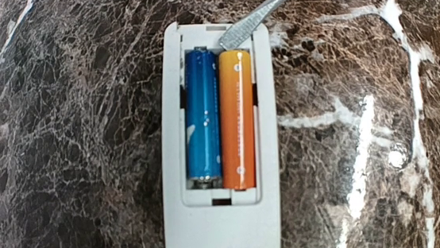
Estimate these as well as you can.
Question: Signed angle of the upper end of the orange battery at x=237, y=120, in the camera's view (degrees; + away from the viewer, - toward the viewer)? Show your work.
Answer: Ends: upper x=234, y=50; lower x=240, y=189
Axis, lower to upper (right, down, forward): [-0.04, -0.98, 0.19]
Result: 12

